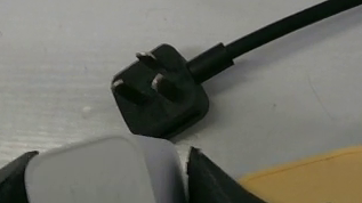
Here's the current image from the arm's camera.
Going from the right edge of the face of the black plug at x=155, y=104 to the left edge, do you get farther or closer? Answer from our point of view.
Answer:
farther
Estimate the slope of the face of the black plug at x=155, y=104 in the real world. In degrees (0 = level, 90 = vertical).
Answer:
0 deg
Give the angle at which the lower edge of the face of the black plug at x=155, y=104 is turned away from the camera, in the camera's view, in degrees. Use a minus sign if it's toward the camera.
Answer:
-15
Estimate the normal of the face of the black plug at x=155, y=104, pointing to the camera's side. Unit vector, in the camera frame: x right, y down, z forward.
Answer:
[-0.18, -0.26, -0.95]
